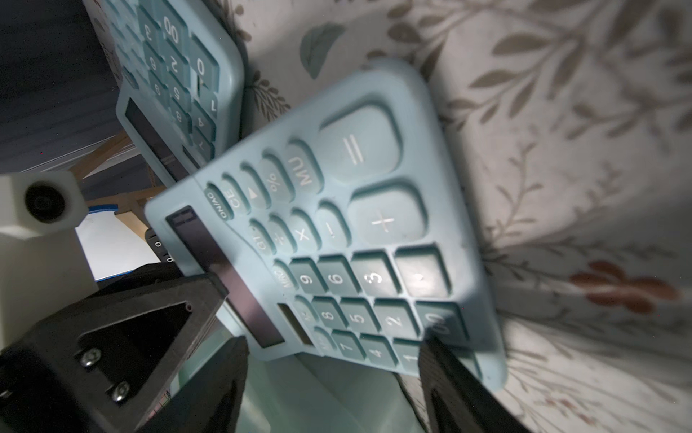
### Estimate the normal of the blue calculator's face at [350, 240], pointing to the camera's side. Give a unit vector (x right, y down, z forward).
[-0.43, 0.52, -0.74]

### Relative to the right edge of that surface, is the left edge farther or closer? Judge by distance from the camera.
Farther

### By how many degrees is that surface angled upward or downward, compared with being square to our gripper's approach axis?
9° down

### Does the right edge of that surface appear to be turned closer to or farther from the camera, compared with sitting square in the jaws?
Closer

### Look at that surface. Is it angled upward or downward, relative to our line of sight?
Down

